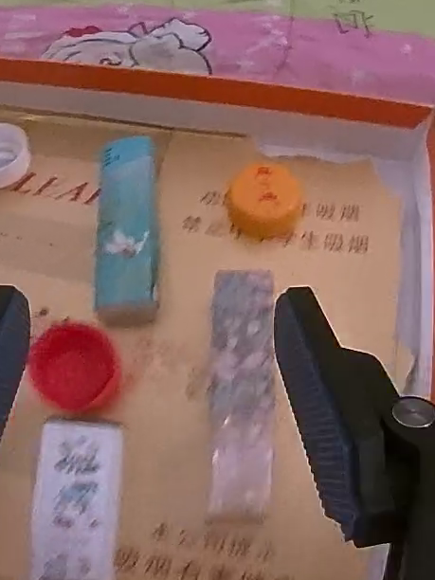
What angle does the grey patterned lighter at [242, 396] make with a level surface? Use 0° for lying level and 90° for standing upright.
4°.
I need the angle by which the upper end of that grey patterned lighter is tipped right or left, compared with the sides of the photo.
1° right.
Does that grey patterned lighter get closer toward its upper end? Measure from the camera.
No.
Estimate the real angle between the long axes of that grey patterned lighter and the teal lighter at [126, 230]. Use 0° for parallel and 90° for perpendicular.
8°.
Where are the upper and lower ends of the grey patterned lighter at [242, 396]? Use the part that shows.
[241, 269] and [239, 521]
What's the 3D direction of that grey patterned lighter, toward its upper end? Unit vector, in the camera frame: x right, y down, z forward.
x=0.01, y=-0.92, z=0.39
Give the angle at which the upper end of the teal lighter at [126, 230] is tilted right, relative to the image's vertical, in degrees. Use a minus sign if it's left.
2
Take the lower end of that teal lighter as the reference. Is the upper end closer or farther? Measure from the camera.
Farther.
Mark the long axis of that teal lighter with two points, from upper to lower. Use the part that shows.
[129, 135] and [124, 326]
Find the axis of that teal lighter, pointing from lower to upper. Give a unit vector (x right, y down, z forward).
x=-0.07, y=-0.86, z=0.50
